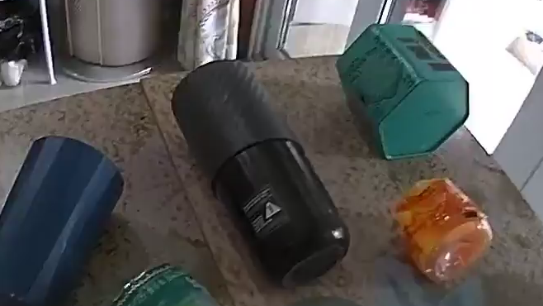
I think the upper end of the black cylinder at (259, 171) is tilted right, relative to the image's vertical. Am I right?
nope
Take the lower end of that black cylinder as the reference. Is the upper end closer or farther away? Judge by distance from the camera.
farther away
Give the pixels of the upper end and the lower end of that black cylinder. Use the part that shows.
(197, 68) and (319, 276)
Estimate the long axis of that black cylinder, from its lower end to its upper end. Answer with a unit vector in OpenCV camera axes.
[-0.45, -0.73, 0.51]
